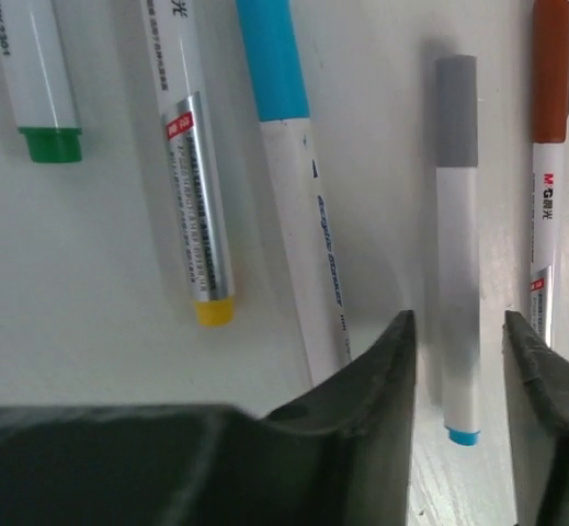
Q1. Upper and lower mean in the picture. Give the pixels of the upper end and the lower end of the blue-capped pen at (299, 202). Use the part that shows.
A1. (264, 0) and (330, 380)

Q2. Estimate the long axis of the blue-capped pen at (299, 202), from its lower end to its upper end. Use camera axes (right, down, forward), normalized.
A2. (-0.17, -0.93, -0.31)

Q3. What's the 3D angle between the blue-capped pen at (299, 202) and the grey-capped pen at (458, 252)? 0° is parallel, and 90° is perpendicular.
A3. 8 deg

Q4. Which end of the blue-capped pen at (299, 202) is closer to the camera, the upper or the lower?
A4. the upper end

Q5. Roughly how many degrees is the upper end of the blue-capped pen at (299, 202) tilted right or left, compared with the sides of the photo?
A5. left by 10 deg

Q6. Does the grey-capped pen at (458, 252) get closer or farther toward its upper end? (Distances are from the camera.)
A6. closer

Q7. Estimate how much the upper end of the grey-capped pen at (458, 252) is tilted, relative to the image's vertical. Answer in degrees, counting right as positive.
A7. -1

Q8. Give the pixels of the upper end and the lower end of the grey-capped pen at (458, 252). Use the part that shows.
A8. (453, 55) and (462, 445)

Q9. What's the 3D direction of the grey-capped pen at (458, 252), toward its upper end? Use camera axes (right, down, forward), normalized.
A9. (-0.10, -0.97, -0.20)

